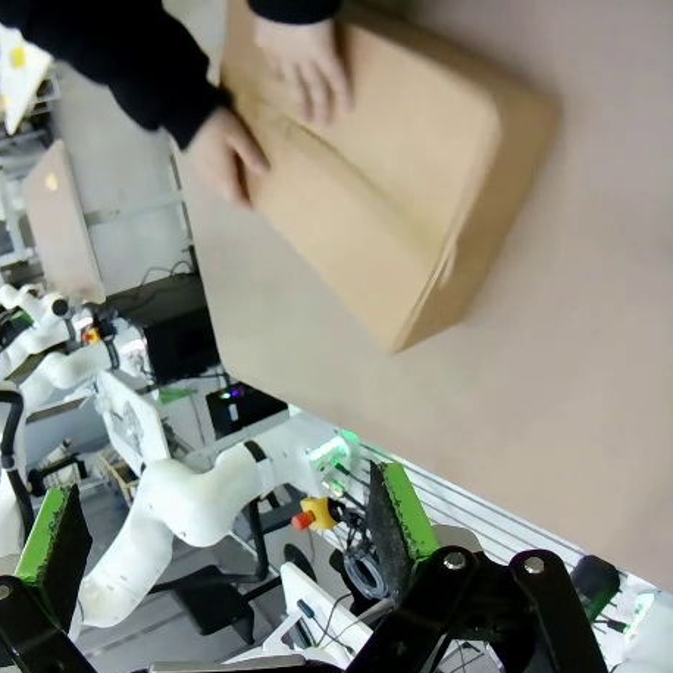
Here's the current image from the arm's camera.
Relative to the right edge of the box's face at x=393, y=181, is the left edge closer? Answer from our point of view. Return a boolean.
false
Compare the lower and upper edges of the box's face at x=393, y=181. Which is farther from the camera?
lower
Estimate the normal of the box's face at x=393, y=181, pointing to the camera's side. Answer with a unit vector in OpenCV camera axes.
x=-0.73, y=0.31, z=-0.61
